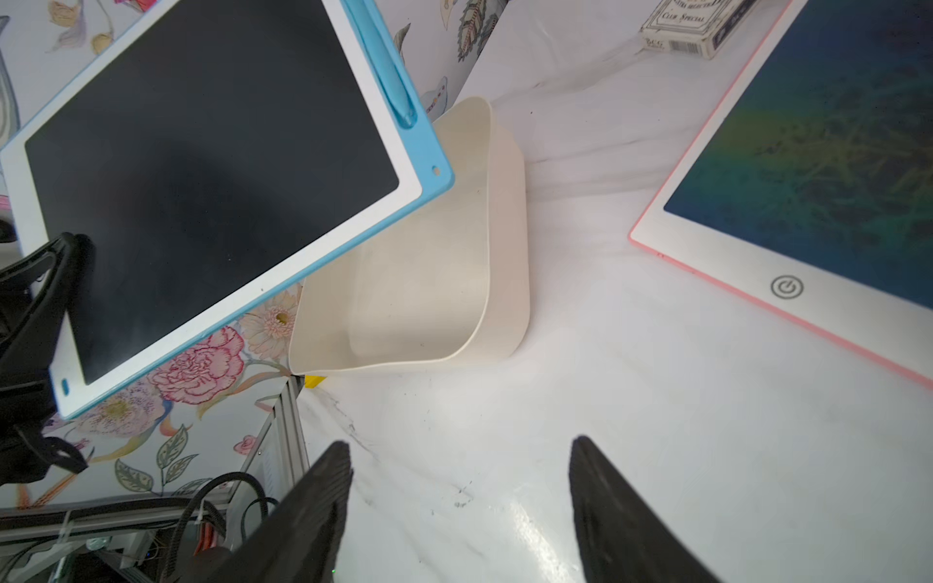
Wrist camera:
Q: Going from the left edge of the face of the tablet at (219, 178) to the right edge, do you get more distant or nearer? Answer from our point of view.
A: Nearer
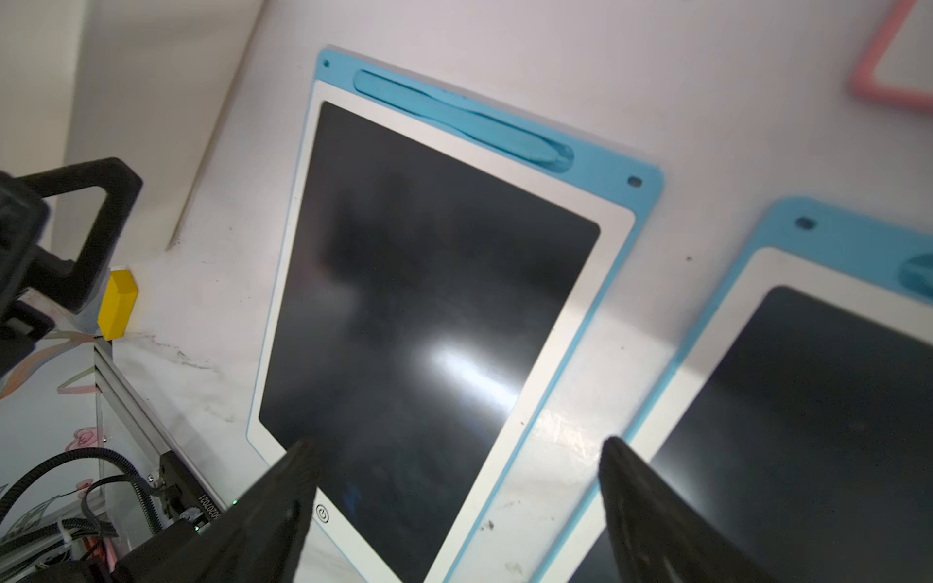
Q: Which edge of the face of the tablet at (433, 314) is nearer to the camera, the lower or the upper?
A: Upper
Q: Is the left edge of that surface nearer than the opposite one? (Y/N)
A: N
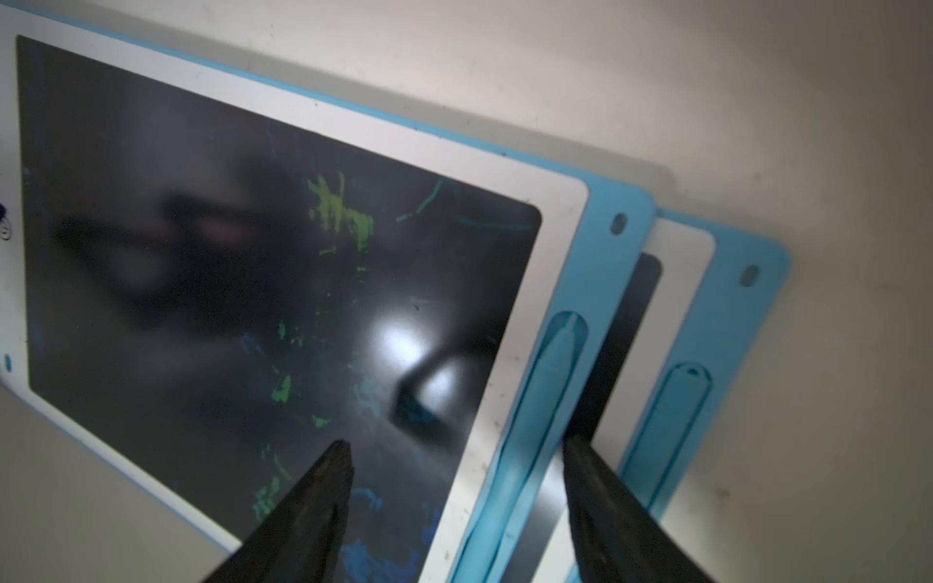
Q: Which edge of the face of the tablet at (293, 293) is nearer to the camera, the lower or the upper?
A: Upper
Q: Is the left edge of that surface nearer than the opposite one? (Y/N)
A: N
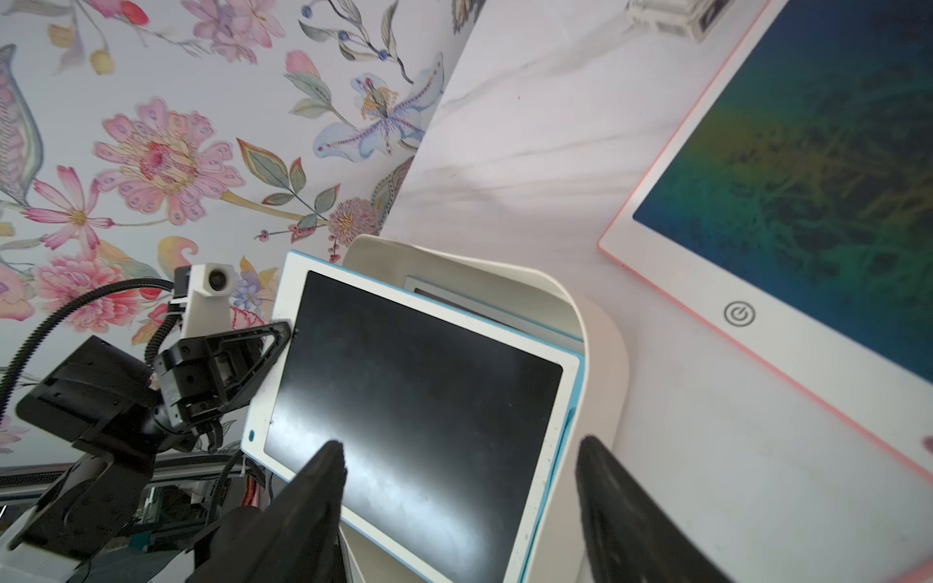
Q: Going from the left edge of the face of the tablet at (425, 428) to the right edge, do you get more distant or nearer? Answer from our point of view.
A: Nearer
